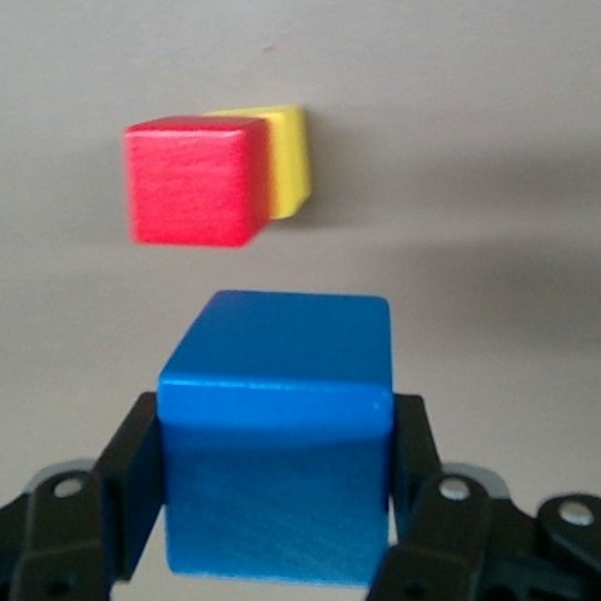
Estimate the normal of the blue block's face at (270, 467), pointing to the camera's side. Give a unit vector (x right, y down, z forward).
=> [-0.11, 0.33, -0.94]
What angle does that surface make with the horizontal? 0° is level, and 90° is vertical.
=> 5 degrees
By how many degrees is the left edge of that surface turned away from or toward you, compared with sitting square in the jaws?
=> Away by 5 degrees
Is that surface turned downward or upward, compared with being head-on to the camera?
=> Down
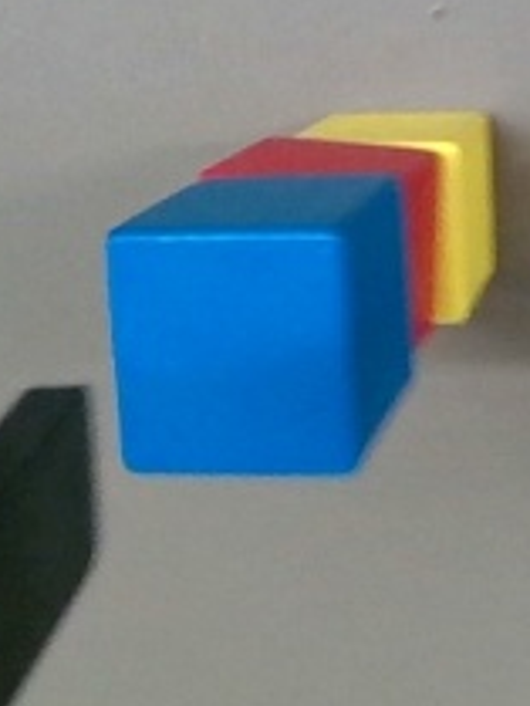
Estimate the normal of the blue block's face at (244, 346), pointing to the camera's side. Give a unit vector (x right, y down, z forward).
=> [-0.27, 0.29, -0.92]
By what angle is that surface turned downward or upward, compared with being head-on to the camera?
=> Down by 17 degrees
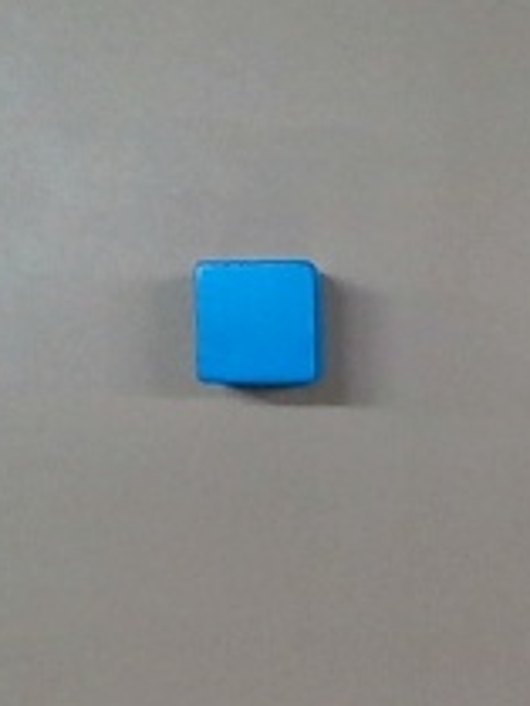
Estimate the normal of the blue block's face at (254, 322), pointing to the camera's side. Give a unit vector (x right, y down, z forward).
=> [-0.08, -0.06, -0.99]
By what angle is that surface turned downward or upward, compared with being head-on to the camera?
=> Up by 4 degrees
